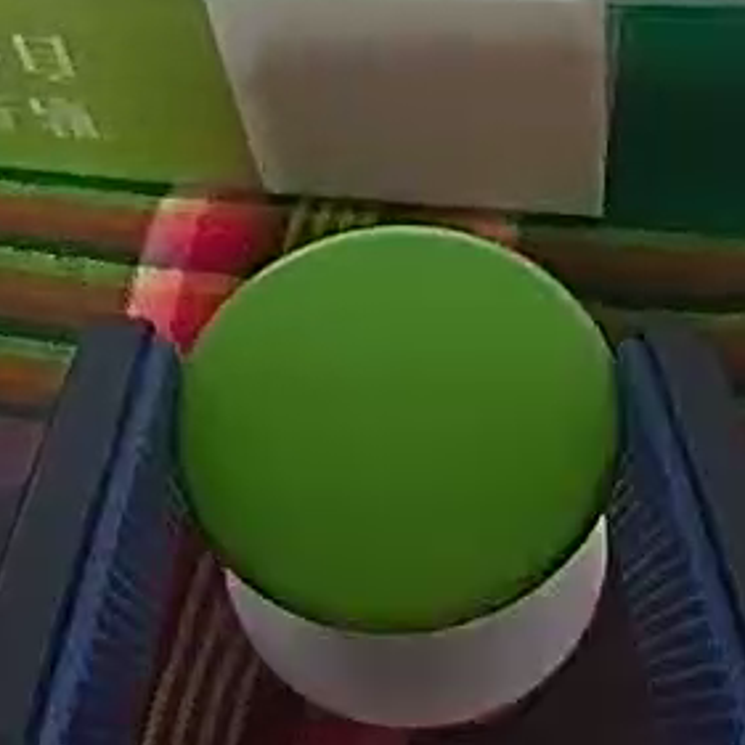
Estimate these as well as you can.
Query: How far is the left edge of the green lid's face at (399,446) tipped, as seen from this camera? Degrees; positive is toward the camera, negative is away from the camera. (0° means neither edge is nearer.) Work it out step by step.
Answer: Normal (right, down, forward): x=-0.09, y=-0.43, z=-0.90
Result: -5
